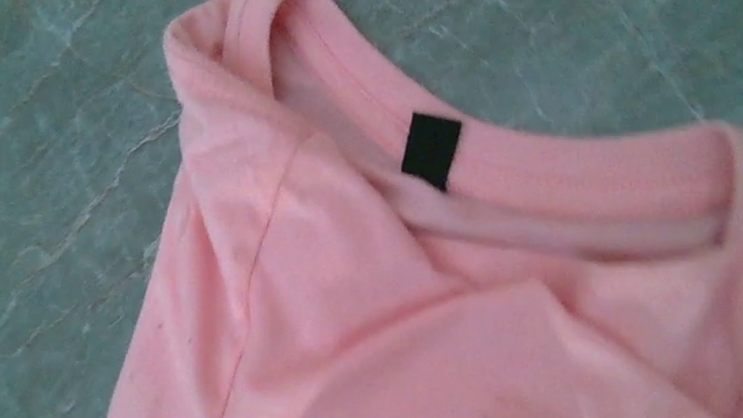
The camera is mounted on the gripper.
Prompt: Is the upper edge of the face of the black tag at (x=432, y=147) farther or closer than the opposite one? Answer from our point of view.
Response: farther

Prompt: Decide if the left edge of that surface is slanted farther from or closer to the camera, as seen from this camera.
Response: farther

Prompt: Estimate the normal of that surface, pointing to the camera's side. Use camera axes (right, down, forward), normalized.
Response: [-0.34, -0.10, -0.93]

